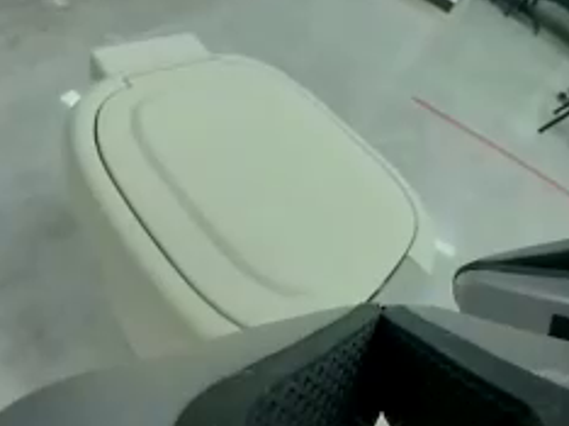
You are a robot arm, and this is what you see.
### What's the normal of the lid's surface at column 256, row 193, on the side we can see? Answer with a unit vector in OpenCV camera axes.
x=0.30, y=-0.58, z=-0.76

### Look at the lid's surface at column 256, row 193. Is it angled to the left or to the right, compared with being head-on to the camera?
right

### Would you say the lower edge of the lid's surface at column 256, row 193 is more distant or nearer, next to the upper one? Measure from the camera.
nearer

